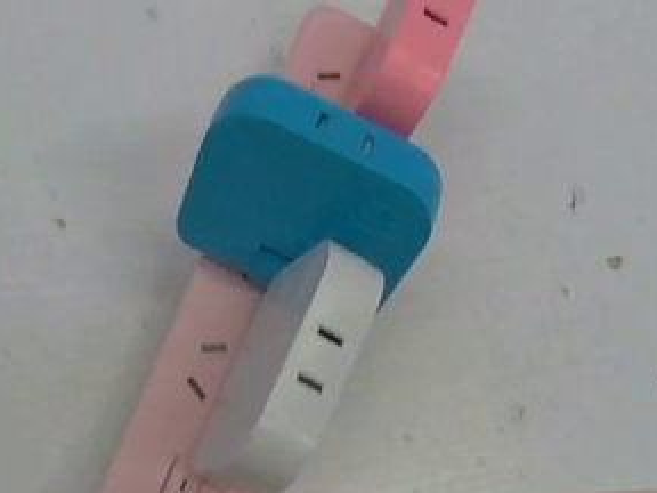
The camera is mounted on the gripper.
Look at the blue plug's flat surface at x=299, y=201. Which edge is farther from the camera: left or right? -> The left edge
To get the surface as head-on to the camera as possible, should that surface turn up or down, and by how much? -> Turn it 38° up
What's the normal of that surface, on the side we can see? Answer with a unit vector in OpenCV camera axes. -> [-0.22, 0.63, -0.74]
